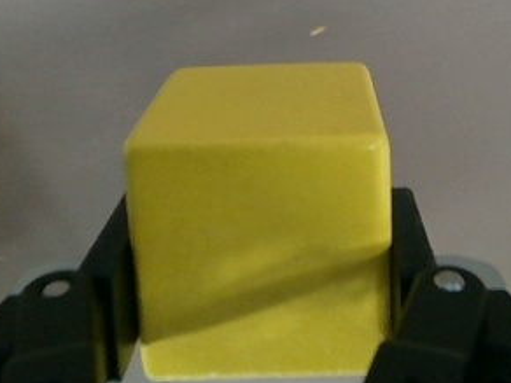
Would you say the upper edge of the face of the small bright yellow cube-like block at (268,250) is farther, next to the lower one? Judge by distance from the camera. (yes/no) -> no
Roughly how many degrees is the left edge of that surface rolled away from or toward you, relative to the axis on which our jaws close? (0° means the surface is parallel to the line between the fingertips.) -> 2° away
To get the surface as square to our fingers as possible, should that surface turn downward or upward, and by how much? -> turn it 1° up
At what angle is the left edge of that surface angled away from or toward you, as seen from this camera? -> 6° away
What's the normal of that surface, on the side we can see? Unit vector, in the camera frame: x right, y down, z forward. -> (-0.11, 0.43, -0.90)
